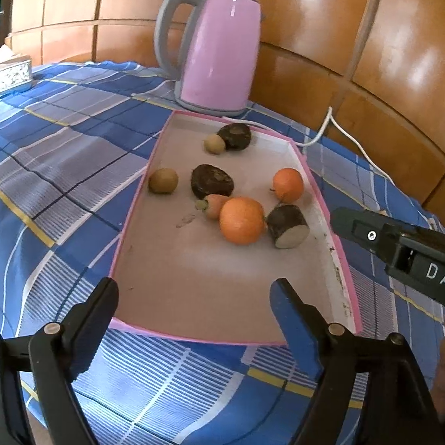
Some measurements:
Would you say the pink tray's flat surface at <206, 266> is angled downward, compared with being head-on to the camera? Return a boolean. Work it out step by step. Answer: Normal (right, down, forward): [0.26, -0.64, -0.72]
Result: false
